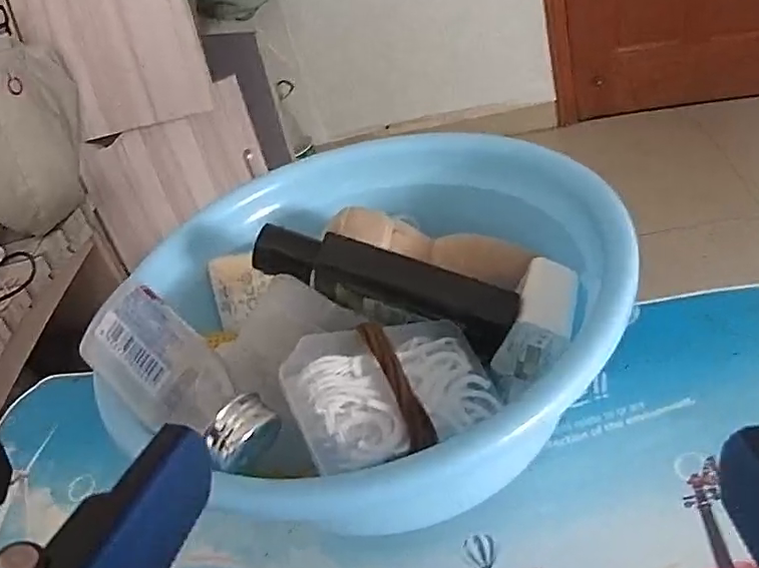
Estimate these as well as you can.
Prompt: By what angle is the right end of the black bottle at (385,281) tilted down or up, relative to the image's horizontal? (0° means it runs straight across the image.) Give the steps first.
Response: Ends: right (517,319); left (255,243)
Result: Down by 16°.

